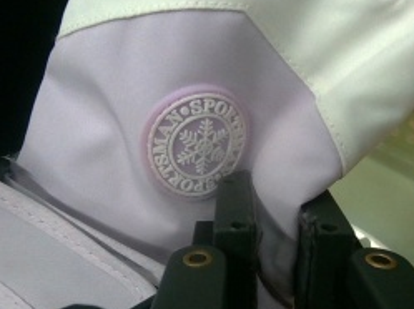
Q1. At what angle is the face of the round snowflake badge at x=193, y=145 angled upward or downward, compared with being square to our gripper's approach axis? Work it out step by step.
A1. Normal (right, down, forward): x=0.15, y=0.28, z=-0.95
Fingers: x=0.06, y=-0.21, z=0.98
Result: 5° down

